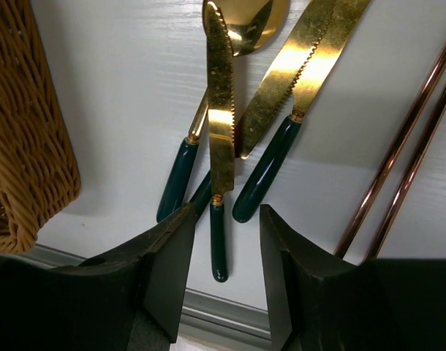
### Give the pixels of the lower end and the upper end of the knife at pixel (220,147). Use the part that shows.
(217,282) and (223,1)

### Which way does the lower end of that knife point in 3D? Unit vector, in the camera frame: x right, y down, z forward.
(-0.02, 0.85, 0.52)

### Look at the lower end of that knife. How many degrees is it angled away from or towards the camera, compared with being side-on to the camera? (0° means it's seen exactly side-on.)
away by 33°

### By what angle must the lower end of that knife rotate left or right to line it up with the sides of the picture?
turn it right by 1°

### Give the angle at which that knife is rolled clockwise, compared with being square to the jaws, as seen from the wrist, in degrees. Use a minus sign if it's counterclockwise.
3

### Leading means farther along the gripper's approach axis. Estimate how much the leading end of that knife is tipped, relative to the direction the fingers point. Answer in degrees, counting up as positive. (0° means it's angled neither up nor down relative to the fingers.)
71

